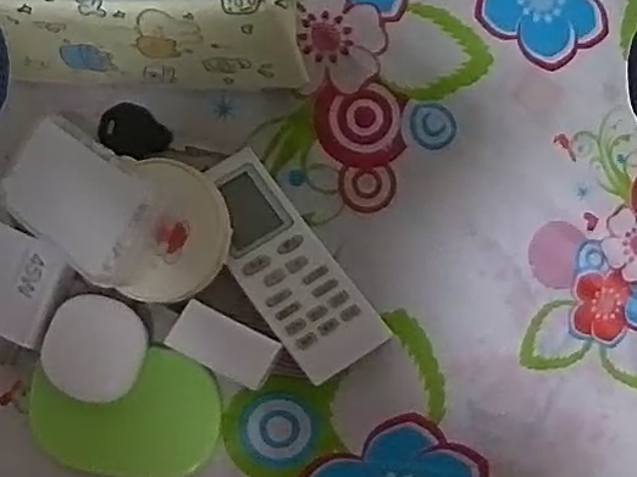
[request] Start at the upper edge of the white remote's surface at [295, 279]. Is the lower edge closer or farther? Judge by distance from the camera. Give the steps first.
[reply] Normal (right, down, forward): [-0.02, -0.21, -0.98]
Result: closer
